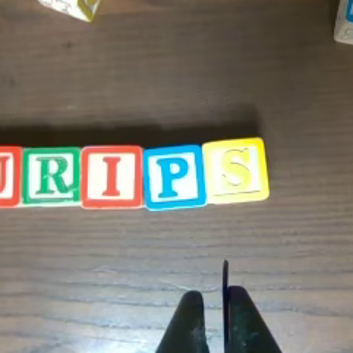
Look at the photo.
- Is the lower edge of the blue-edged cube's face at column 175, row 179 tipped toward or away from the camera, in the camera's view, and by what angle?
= 4° toward
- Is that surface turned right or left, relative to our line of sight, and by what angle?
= 5° left
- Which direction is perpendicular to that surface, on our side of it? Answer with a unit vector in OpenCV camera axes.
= [-0.09, -0.07, -0.99]
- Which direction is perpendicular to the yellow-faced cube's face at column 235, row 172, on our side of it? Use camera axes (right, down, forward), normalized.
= [-0.11, -0.07, -0.99]
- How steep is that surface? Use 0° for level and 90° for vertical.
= 1°
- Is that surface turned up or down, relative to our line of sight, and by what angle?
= 4° up
